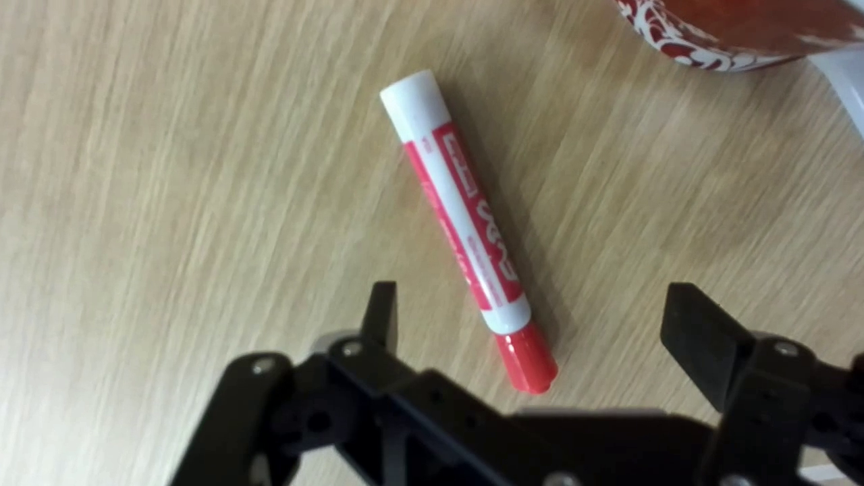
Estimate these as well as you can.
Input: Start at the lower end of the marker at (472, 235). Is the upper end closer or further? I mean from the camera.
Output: Closer.
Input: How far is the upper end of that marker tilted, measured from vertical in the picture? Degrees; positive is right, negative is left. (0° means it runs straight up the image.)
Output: -25
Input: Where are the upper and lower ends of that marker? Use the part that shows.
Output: (401, 79) and (544, 391)
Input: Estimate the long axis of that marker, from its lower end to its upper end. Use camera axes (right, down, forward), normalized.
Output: x=-0.42, y=-0.88, z=-0.21
